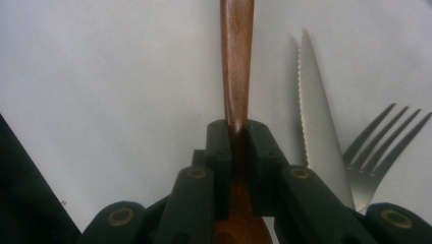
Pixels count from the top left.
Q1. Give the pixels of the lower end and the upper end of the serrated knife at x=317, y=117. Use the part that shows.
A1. x=335, y=208 and x=299, y=31

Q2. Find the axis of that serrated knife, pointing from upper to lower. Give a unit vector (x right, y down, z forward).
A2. x=0.18, y=0.98, z=-0.05

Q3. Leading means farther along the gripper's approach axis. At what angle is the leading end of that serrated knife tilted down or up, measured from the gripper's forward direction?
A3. Up by 69°.

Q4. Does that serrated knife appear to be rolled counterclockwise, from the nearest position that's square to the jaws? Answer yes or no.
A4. Yes.

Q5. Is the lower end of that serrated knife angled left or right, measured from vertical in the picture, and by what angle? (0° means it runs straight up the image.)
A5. Right by 11°.

